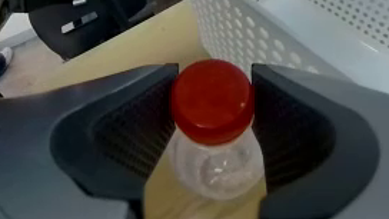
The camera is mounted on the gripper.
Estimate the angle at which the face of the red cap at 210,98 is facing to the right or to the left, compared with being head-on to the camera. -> Left by 4 degrees
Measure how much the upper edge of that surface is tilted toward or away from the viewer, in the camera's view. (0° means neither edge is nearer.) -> Away by 10 degrees
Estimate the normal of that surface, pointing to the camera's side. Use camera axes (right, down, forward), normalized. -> x=-0.13, y=-0.13, z=-0.98
